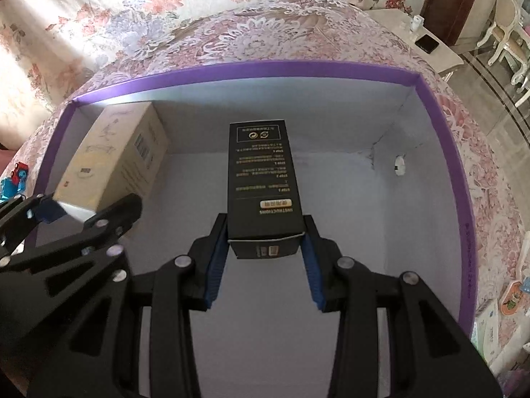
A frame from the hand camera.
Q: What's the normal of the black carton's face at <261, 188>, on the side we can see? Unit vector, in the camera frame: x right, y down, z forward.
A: x=-0.02, y=-0.47, z=-0.88
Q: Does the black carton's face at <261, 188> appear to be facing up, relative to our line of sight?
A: yes
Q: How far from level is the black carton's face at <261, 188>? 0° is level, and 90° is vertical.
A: 12°
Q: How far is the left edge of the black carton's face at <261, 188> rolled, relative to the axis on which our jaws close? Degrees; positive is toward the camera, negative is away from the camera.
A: -1
